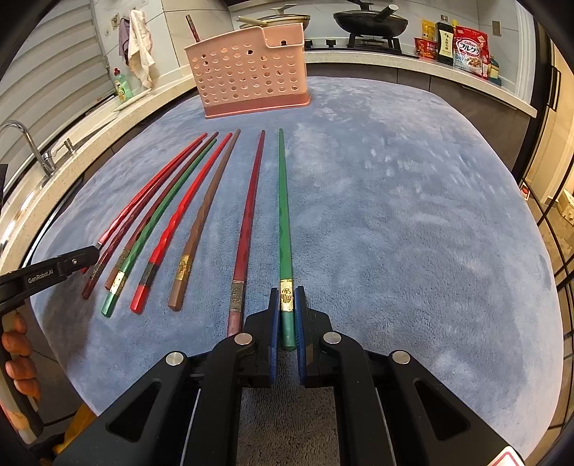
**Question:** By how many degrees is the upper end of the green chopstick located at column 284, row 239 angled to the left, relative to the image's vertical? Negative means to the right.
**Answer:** 2

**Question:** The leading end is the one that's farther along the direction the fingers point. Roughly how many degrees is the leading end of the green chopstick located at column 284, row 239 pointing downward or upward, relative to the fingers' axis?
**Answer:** 37 degrees upward

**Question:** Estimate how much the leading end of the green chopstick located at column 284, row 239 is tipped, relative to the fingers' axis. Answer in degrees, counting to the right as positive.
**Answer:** -3

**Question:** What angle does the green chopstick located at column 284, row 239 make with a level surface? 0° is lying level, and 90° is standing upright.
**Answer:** 1 degree

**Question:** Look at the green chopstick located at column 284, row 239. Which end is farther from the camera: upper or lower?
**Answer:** the upper end

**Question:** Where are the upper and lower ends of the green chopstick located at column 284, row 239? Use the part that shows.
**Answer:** column 281, row 128 and column 288, row 350

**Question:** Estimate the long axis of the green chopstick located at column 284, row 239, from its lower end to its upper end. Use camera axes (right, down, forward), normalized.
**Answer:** (-0.03, -0.76, 0.65)

